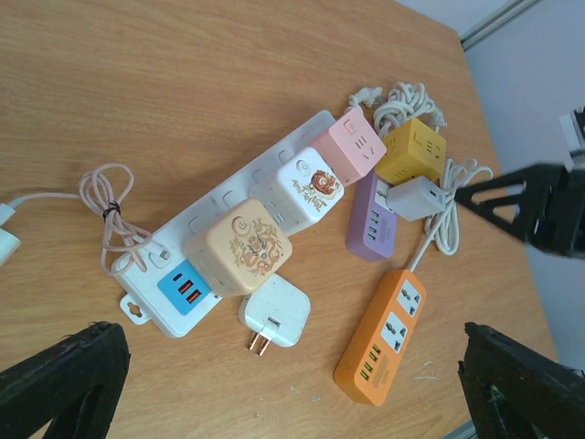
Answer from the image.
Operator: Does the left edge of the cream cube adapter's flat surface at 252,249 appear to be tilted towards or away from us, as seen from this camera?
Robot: Towards us.
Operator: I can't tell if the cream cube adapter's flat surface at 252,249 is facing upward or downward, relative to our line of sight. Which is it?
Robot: Upward.
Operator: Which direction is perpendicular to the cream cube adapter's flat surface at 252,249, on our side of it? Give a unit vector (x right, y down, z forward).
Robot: [0.53, -0.24, -0.81]
